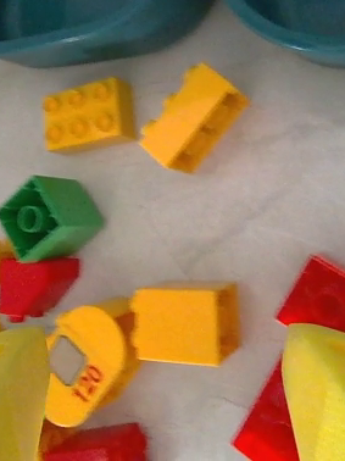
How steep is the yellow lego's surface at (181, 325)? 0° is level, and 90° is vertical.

1 degree.

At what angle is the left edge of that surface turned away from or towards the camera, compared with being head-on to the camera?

Away by 24 degrees.

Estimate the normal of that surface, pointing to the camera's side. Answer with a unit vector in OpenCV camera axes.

x=-0.41, y=0.02, z=-0.91

